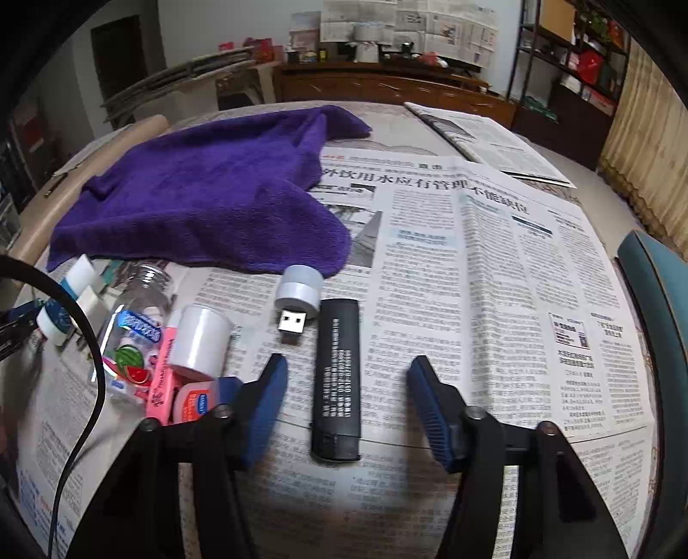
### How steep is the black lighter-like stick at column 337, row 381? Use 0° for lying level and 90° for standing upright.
1°

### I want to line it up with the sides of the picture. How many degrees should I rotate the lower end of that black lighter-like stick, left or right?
turn it right by 1°

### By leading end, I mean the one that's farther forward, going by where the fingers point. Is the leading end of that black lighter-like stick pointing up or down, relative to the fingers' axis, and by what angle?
up by 41°

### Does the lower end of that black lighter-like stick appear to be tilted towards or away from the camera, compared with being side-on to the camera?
towards

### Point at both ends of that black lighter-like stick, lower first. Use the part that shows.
column 336, row 463 and column 338, row 298

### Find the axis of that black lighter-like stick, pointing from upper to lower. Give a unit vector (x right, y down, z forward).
x=-0.01, y=0.79, z=-0.61

